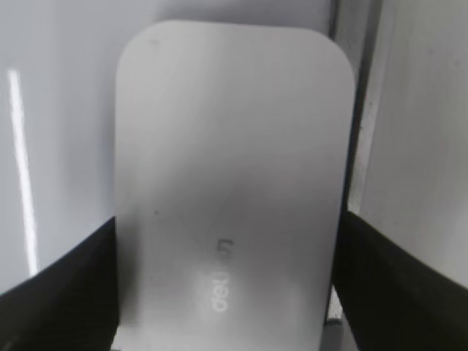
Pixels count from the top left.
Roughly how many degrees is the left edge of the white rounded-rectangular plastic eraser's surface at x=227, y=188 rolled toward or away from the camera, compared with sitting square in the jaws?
away by 1°

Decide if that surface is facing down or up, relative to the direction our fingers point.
up

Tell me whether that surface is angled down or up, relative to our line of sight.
down

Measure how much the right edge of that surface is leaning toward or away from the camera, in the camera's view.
toward by 1°

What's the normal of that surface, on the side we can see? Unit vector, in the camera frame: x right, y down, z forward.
(0.00, 0.22, -0.98)

